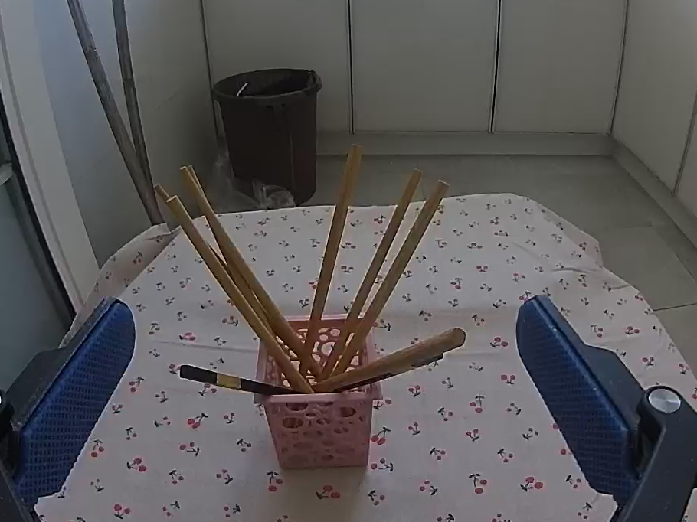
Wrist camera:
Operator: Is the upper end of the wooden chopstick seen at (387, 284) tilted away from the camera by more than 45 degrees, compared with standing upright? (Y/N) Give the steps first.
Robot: Ends: upper (444, 182); lower (326, 383)
Axis, lower to upper (right, down, forward): (0.46, -0.84, -0.28)
Up: (-0.03, -0.78, -0.62)
Result: N
